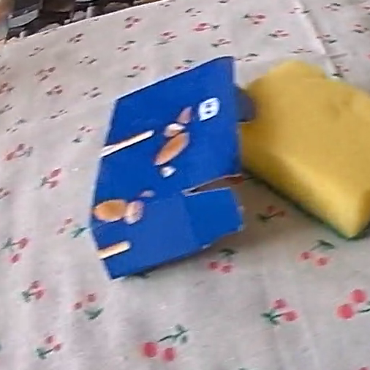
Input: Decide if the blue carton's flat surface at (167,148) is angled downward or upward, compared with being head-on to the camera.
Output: up
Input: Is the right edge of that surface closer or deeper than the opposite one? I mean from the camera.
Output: closer
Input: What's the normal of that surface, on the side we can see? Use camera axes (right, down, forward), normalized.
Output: (-0.44, -0.61, -0.66)
